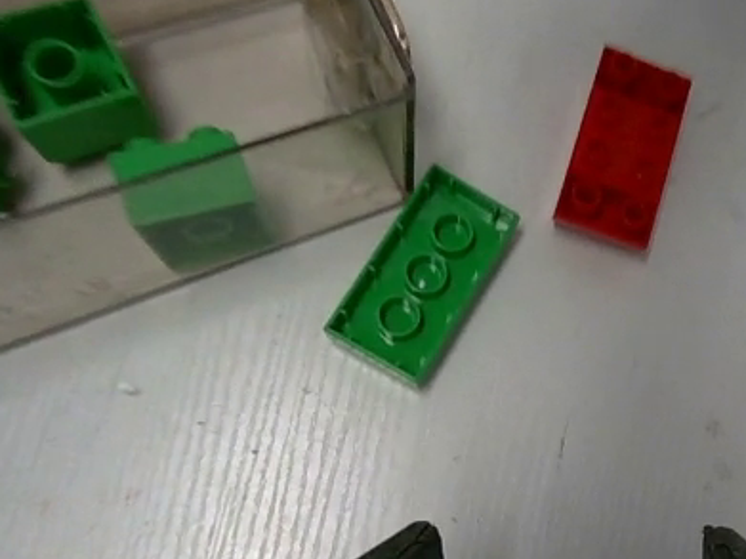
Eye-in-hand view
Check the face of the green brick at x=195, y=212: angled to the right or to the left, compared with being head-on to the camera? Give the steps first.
Normal (right, down, forward): x=0.39, y=0.86, z=-0.32
Result: To the right.
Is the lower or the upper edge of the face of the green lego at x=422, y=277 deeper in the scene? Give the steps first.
Normal (right, down, forward): x=-0.04, y=-0.35, z=-0.94
Result: The upper edge.
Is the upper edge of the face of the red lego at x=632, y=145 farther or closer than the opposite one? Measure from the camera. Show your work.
Normal (right, down, forward): x=-0.12, y=-0.30, z=-0.95
Result: Farther.
